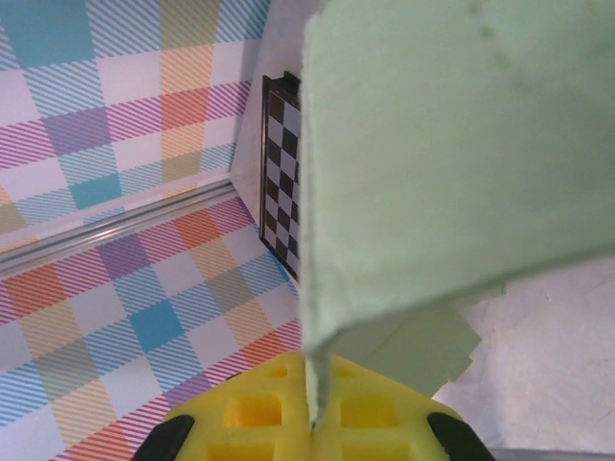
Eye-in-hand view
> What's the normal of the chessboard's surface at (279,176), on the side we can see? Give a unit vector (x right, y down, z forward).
[-0.79, 0.36, -0.49]
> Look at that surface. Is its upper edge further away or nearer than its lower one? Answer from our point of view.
Nearer.
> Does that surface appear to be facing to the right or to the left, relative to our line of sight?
To the left.
